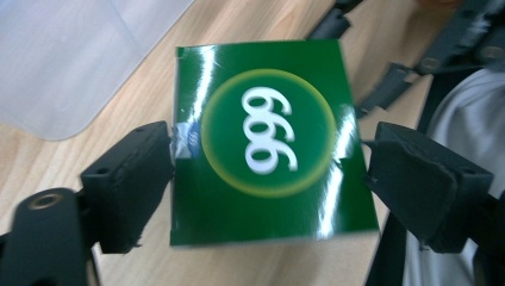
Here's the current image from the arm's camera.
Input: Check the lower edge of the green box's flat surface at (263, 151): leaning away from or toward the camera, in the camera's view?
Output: Toward
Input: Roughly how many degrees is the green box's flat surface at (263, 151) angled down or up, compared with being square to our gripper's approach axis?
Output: Up by 33 deg
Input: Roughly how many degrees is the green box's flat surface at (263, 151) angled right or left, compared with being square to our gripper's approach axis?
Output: 0 deg
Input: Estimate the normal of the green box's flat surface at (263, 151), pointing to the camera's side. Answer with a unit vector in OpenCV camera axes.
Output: x=0.01, y=-0.26, z=-0.97
